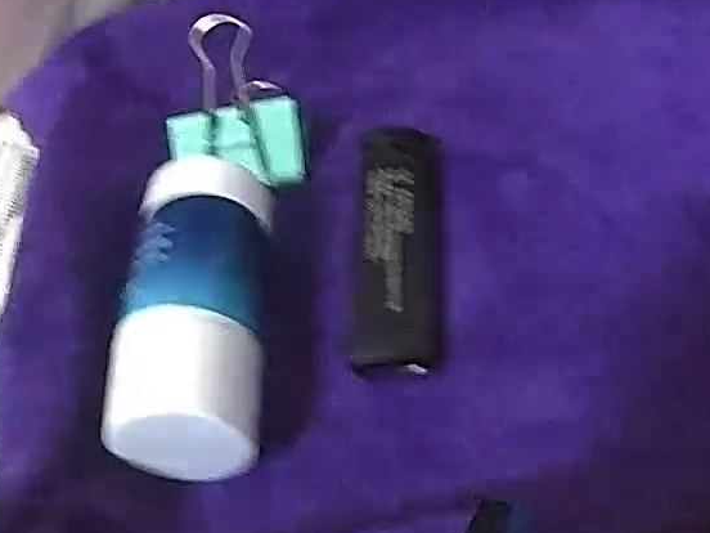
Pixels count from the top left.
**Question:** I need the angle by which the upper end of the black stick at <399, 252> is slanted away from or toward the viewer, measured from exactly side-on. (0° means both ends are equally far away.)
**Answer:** 40° away.

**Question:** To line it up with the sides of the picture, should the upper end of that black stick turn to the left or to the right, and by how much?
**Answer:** 0°.

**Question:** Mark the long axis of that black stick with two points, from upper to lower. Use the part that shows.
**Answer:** <402, 129> and <401, 375>

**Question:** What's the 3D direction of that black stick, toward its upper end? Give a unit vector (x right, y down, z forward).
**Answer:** [0.03, -0.79, 0.61]

